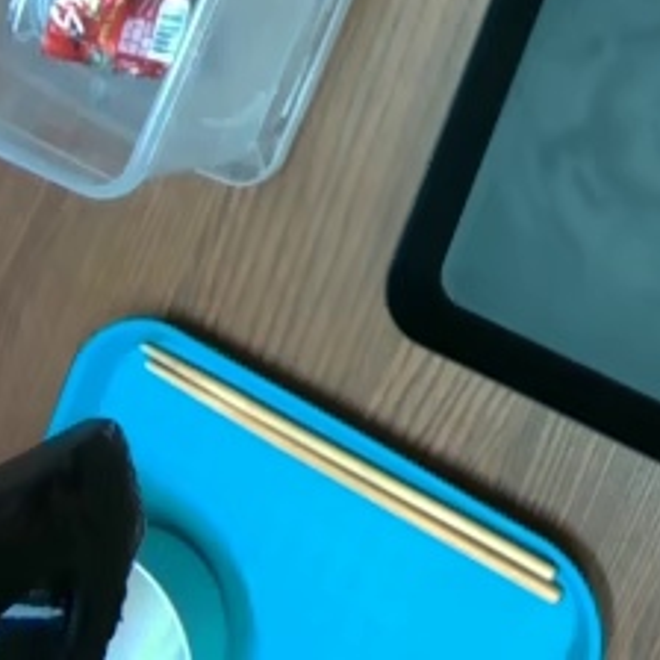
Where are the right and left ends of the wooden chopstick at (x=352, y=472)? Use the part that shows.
(x=563, y=590) and (x=138, y=351)

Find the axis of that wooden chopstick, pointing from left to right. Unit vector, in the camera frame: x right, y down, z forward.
(0.82, 0.45, -0.36)

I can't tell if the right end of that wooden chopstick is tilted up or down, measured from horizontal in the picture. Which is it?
down

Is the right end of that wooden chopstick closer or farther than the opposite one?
closer

